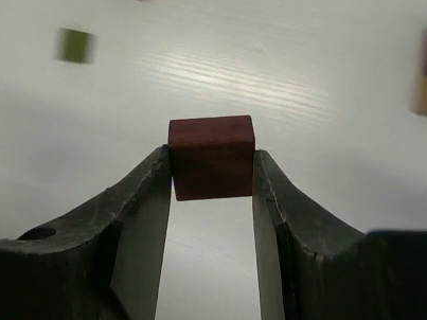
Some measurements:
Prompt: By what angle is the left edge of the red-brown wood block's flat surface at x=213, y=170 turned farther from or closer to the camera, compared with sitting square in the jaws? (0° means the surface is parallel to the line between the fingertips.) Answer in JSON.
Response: {"direction": "closer", "degrees": 3}

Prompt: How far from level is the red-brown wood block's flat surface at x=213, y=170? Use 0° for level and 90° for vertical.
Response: 44°.

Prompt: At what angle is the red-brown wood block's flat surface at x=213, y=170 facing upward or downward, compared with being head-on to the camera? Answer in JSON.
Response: {"direction": "down", "degrees": 42}

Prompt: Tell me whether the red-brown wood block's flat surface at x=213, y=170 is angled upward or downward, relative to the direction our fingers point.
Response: Up.

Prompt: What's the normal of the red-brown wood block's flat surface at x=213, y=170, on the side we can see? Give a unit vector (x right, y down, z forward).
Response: x=0.02, y=0.65, z=-0.76

